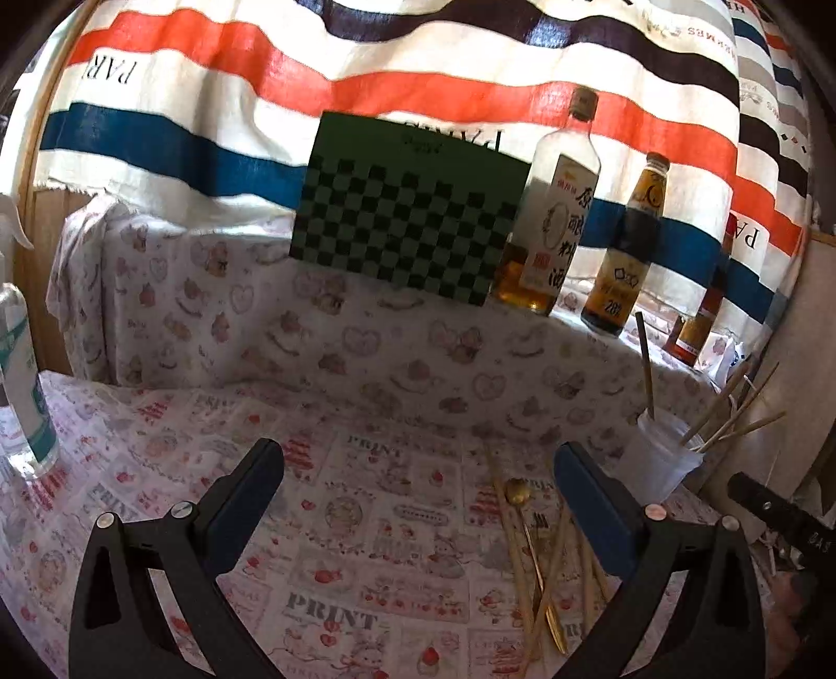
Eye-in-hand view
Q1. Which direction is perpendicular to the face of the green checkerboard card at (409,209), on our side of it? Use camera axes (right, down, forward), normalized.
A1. (-0.02, 0.43, -0.90)

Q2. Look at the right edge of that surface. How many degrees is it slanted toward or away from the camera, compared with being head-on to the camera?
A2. 2 deg toward the camera

